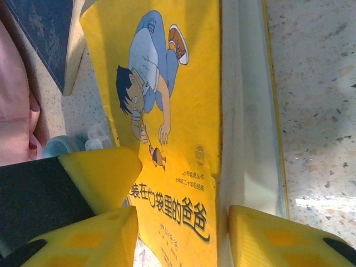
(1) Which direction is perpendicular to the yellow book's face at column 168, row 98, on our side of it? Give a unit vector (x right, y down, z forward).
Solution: [-0.79, 0.18, -0.58]
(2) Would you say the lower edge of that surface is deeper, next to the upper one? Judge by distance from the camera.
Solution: yep
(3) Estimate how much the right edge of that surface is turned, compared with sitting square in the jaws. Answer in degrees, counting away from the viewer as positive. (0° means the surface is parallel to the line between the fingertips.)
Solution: -52
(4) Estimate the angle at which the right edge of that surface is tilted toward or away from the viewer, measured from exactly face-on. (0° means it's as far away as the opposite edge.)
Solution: 55° toward the viewer
